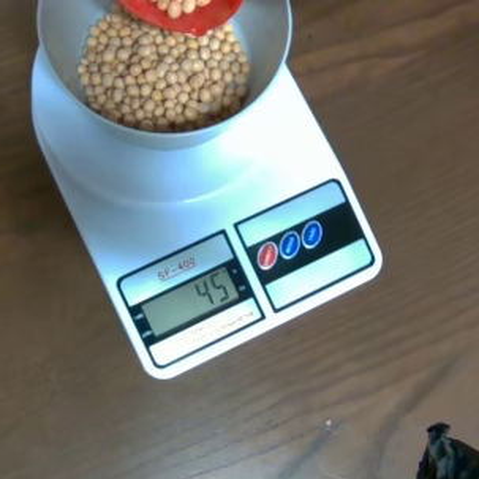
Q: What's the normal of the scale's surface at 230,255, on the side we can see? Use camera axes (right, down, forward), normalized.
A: (0.20, -0.15, -0.97)
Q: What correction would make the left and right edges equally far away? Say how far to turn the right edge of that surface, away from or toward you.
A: turn it 11 deg toward me
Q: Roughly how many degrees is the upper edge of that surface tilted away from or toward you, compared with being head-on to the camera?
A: 7 deg away
